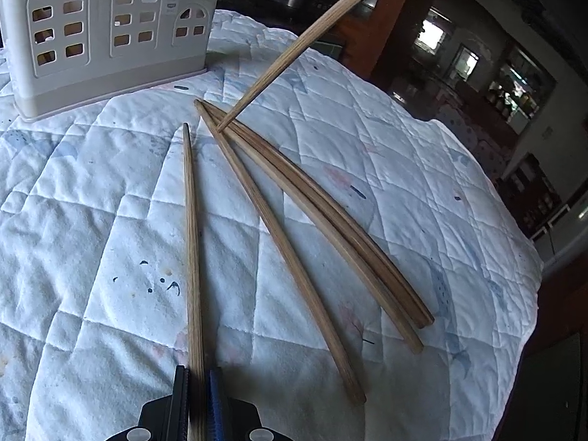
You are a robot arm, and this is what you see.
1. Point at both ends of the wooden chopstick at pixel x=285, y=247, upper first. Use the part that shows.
x=192, y=102 and x=358, y=404
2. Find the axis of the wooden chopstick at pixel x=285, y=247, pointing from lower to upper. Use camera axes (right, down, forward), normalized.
(-0.47, -0.77, 0.43)
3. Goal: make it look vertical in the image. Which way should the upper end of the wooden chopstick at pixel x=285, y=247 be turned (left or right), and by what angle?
turn it right by 29°
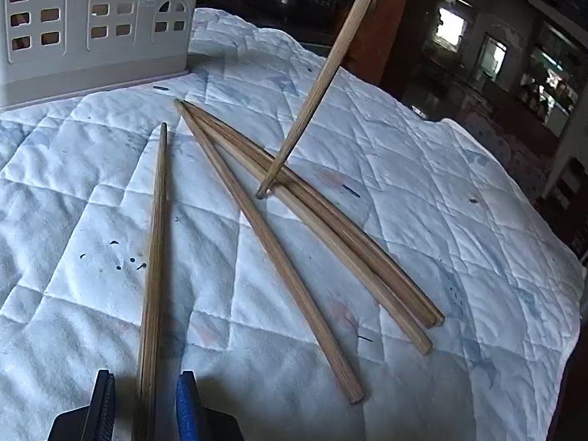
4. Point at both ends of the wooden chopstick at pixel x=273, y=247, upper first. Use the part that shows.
x=172, y=102 and x=356, y=403
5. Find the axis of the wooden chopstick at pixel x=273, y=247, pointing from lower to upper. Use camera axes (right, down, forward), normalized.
(-0.49, -0.68, 0.54)
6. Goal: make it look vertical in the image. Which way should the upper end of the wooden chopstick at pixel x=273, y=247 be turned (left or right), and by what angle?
turn it right by 31°
